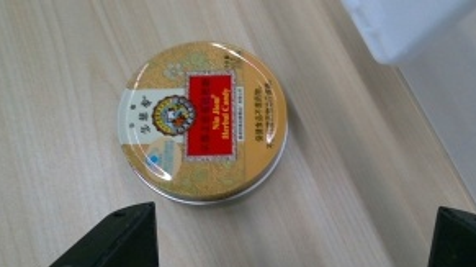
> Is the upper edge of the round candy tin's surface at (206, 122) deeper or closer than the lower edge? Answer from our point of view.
deeper
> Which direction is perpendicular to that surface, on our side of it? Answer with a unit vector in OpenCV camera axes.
[-0.04, -0.42, -0.91]
